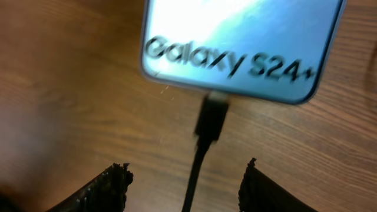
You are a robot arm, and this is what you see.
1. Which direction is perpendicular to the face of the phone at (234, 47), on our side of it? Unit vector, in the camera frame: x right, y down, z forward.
[-0.14, 0.19, -0.97]
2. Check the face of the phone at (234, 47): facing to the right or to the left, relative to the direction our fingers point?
left
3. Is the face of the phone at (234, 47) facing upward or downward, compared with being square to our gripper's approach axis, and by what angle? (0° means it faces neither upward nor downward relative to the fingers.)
up by 13 deg
